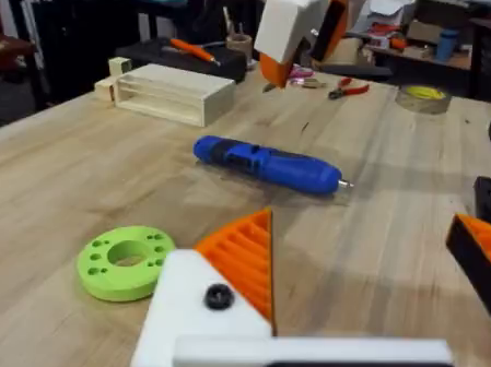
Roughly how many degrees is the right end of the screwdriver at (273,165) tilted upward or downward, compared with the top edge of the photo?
Down by 16 deg.
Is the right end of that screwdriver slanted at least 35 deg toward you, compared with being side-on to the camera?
No.
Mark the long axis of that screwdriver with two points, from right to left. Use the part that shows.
(352,187) and (194,143)
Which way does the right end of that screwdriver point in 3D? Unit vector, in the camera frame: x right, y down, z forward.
x=0.87, y=0.27, z=-0.41
